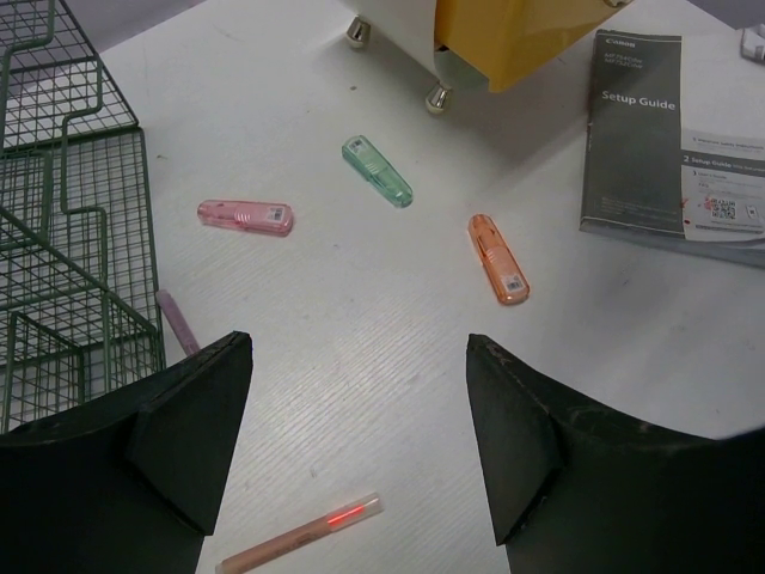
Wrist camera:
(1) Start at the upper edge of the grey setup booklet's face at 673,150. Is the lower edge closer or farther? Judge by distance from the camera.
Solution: closer
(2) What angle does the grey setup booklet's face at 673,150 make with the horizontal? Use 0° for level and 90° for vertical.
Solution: 3°
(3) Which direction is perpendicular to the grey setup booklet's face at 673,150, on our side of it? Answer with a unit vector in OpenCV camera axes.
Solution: (-0.04, -0.41, -0.91)
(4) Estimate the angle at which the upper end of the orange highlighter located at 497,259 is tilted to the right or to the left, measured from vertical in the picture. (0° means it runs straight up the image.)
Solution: to the left by 26°
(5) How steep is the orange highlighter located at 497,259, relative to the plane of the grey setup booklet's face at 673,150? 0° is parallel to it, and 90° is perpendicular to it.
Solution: 2°
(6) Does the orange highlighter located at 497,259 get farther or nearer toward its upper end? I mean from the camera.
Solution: farther
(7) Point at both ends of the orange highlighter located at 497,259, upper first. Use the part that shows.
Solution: 475,215 and 519,302
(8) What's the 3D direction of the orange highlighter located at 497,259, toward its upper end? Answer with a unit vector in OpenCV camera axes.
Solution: (-0.31, -0.85, 0.42)
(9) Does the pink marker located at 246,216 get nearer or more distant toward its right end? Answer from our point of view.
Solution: nearer
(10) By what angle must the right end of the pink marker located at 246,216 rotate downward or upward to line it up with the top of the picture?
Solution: turn it upward by 7°
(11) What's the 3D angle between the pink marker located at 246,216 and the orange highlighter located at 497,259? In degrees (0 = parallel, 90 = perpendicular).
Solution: 62°
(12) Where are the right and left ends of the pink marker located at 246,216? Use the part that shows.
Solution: 293,222 and 197,210
